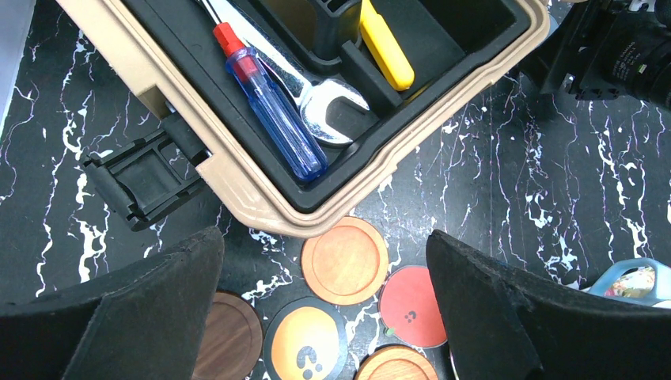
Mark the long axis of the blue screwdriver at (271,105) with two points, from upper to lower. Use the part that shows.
(217,24) and (317,176)
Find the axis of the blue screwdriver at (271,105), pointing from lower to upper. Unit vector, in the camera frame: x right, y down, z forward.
x=-0.55, y=-0.83, z=0.08
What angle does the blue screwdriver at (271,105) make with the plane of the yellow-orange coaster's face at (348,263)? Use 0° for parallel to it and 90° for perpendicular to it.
2°
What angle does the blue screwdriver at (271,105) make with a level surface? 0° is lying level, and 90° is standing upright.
2°
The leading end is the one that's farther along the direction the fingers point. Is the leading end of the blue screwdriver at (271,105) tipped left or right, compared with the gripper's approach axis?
left
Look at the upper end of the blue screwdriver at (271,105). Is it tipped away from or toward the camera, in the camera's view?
away
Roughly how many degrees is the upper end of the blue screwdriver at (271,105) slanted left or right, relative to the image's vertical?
33° left
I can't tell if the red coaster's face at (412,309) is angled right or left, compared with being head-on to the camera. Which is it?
right
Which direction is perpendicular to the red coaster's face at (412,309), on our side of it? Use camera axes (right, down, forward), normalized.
x=0.16, y=-0.18, z=-0.97
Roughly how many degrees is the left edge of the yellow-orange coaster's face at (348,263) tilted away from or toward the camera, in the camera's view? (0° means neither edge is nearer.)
12° toward
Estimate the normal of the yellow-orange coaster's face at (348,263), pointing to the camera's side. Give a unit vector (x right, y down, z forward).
x=0.17, y=-0.18, z=-0.97
